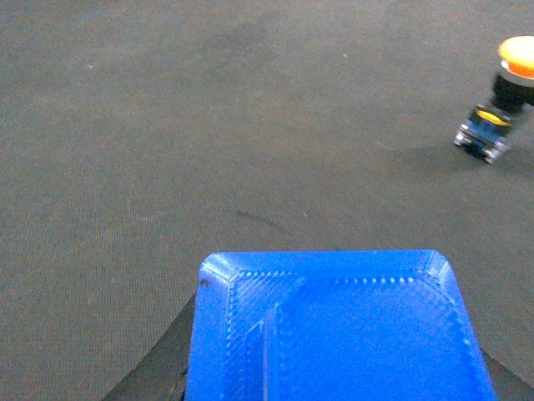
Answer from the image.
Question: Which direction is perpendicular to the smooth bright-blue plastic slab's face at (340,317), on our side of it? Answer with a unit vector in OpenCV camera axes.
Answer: (-0.04, -0.58, -0.81)

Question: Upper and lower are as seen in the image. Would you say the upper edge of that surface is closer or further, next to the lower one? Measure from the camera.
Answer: Further.

